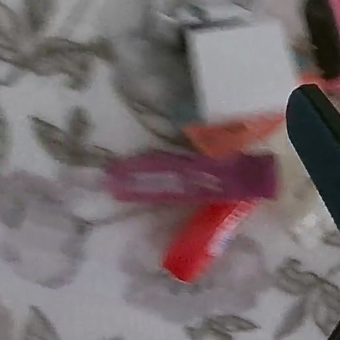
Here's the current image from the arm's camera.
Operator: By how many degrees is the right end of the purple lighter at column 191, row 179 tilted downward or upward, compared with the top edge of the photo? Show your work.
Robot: Ends: right column 276, row 177; left column 105, row 176
Result: 0 degrees
